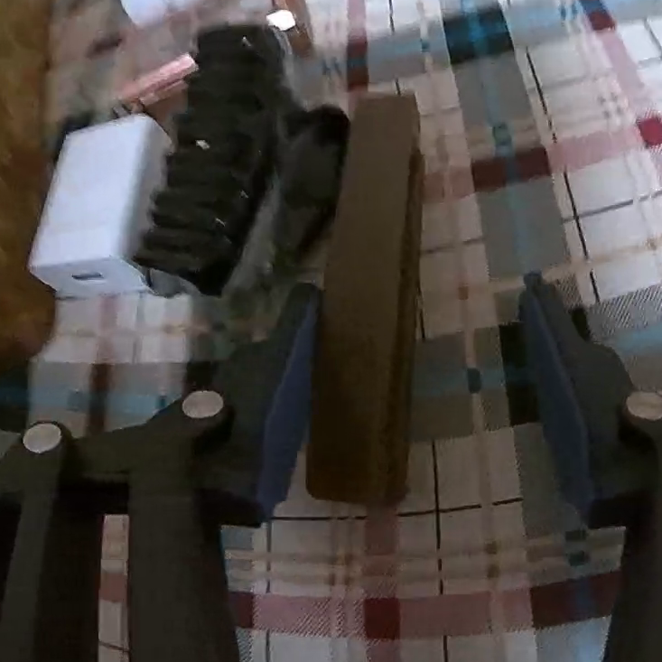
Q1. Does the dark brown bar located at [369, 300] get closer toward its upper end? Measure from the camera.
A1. No

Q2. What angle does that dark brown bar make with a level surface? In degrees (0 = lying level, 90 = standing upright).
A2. 2°

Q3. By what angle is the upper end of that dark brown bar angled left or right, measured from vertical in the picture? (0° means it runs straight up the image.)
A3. 6° right

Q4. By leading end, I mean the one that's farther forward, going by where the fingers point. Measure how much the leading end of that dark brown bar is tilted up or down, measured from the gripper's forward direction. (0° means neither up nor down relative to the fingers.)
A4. 42° up

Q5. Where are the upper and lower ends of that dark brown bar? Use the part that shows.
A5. [391, 94] and [351, 505]

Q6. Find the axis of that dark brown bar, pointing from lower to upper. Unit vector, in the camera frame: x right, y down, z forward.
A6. (0.12, -0.96, 0.25)

